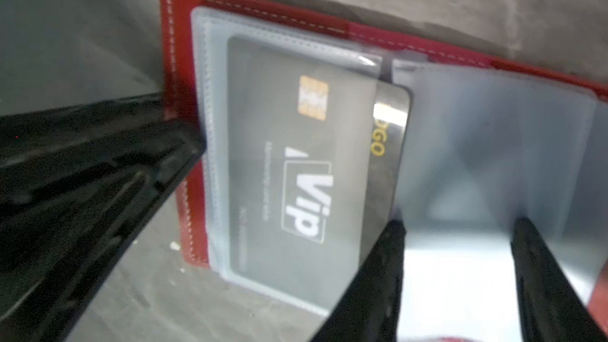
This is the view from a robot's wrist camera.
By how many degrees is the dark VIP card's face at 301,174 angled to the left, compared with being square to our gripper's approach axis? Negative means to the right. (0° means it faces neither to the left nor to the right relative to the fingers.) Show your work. Normal (right, down, forward): (-0.52, 0.52, -0.68)
Fingers: (0.35, -0.68, 0.64)
Result: 9
